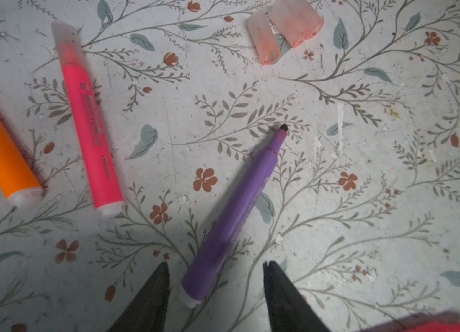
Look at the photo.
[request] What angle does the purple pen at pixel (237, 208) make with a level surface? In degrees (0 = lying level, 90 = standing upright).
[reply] 1 deg
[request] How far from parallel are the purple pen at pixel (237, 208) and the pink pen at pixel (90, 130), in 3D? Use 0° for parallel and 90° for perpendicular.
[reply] 56 deg
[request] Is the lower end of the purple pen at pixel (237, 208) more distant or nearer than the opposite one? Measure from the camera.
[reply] Nearer
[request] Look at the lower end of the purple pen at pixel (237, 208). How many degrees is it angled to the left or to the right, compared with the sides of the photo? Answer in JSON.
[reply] {"direction": "left", "degrees": 30}
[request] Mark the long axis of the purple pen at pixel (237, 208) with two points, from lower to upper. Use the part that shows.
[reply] (183, 303) and (286, 124)
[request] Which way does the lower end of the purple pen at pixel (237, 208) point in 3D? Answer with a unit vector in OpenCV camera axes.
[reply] [-0.53, 0.80, -0.28]
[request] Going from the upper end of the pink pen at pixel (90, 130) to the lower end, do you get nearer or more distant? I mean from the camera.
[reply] Nearer
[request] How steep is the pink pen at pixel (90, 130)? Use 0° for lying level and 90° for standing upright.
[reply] 1 deg
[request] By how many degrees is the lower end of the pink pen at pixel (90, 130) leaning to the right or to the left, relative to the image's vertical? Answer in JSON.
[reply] {"direction": "right", "degrees": 15}
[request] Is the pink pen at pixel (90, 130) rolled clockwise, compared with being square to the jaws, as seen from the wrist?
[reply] Nope
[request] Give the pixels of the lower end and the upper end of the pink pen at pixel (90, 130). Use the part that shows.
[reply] (113, 215) and (61, 20)
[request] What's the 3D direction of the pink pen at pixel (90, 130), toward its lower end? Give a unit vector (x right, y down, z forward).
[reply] [0.39, 0.90, -0.17]
